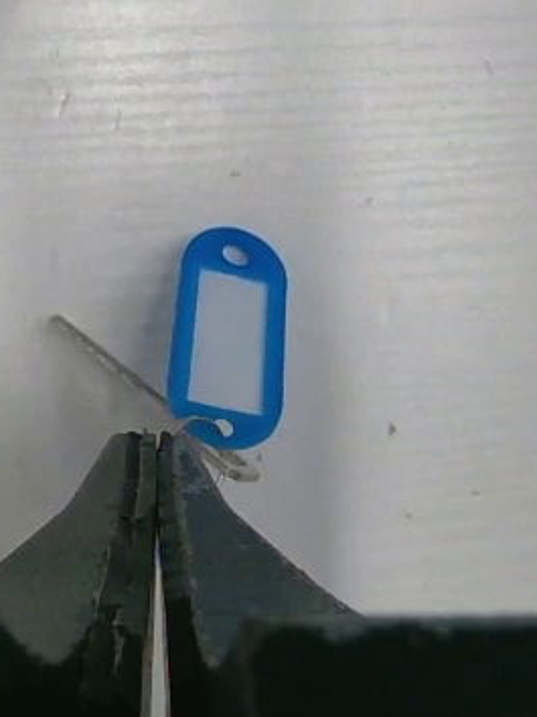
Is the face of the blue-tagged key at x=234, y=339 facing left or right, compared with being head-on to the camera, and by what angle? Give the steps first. Normal (right, down, forward): x=0.23, y=-0.16, z=-0.96
Result: 11° right.
